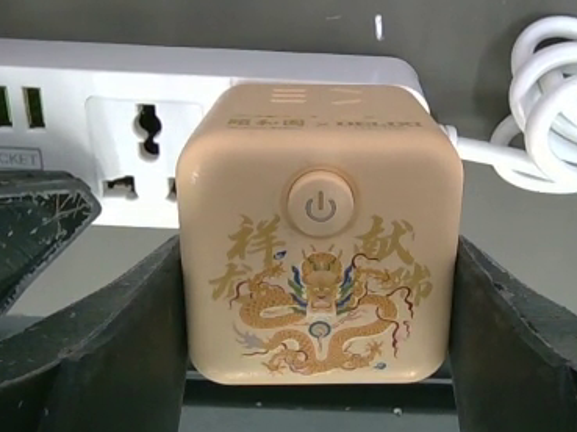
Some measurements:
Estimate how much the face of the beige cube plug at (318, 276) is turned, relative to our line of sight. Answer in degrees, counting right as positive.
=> 0
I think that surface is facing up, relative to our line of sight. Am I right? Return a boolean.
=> False
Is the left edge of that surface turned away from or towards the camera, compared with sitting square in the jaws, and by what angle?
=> 1° towards.
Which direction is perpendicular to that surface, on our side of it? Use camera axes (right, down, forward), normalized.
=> [-0.05, 0.33, -0.94]
